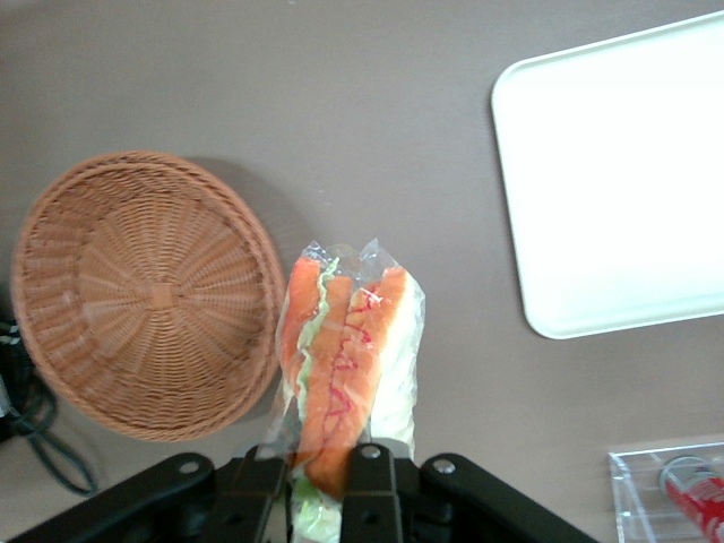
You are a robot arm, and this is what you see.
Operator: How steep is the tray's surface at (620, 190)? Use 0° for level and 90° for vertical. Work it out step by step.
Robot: Normal (right, down, forward): [-0.12, 0.14, -0.98]
Up: [-0.13, 0.15, -0.98]
Result: 1°.
